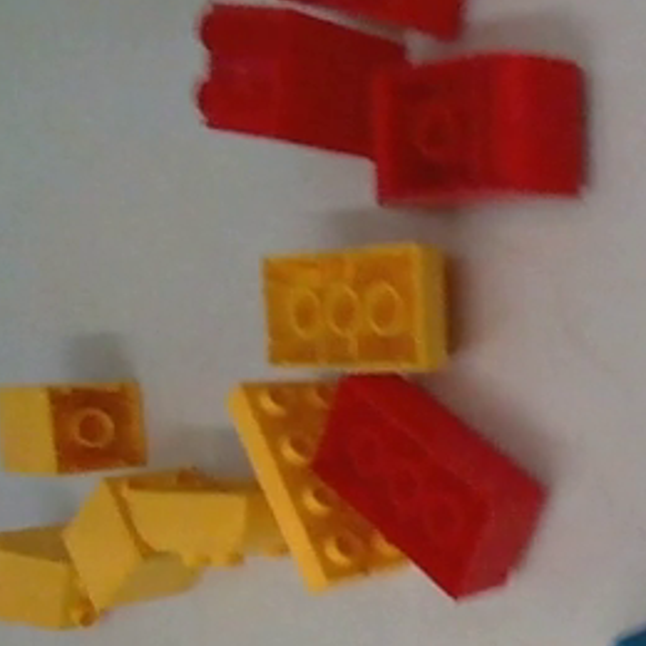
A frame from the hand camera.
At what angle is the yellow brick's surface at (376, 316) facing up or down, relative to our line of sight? up by 4°
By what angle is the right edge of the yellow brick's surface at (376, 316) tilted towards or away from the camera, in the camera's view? towards the camera by 53°
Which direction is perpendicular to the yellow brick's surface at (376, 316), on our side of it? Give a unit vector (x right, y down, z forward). [-0.83, -0.03, -0.56]
